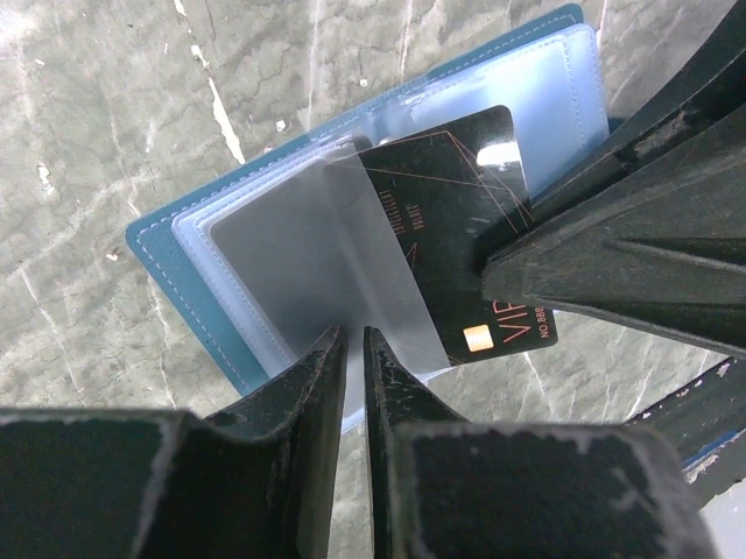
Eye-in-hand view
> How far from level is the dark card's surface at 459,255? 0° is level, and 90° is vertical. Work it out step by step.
Normal (right, down, forward): (-0.06, 0.51, -0.86)
Up: (0.36, 0.31, -0.88)
Result: 27 deg
